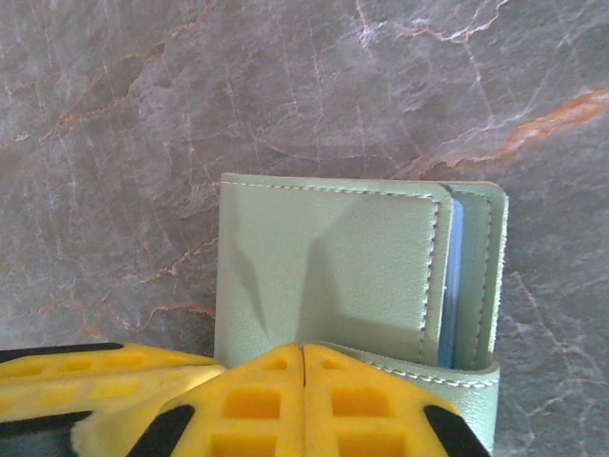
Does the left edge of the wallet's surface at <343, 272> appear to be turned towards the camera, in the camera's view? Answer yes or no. no
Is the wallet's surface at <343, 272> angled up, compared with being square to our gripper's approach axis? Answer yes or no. yes
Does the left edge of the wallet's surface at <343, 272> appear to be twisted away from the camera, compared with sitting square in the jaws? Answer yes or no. yes
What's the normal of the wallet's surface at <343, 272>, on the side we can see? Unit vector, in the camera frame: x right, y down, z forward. [-0.51, 0.04, -0.86]
